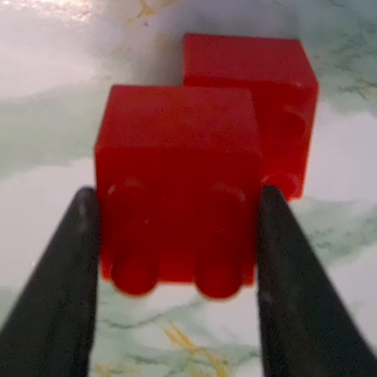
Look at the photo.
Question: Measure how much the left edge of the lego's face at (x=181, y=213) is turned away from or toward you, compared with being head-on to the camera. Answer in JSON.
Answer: {"direction": "toward", "degrees": 2}

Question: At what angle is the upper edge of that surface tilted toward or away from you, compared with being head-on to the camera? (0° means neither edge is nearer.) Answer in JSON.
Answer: {"direction": "toward", "degrees": 33}

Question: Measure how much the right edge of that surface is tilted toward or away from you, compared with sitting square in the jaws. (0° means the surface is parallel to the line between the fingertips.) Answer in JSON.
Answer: {"direction": "none", "degrees": 0}

